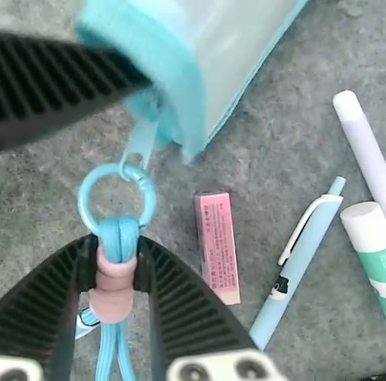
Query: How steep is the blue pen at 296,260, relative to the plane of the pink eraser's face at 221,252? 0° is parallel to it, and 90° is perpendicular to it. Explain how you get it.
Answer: Ends: upper 338,175; lower 254,345
Axis, lower to upper (right, down, forward): x=0.44, y=-0.90, z=0.07
Other normal: x=0.20, y=0.01, z=-0.98
Result: 1 degree
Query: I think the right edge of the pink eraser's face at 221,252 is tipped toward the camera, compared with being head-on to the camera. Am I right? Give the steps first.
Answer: Normal (right, down, forward): x=0.20, y=0.01, z=-0.98
Result: no
